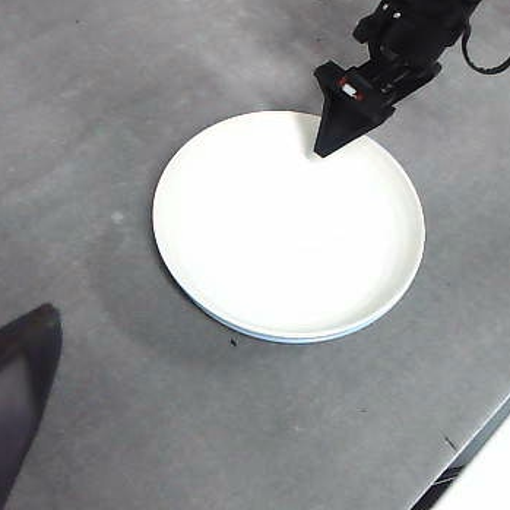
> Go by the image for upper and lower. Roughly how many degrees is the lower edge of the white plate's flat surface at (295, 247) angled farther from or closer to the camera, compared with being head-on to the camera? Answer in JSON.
{"direction": "closer", "degrees": 27}
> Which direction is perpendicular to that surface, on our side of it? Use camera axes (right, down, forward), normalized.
x=-0.02, y=-0.44, z=-0.90
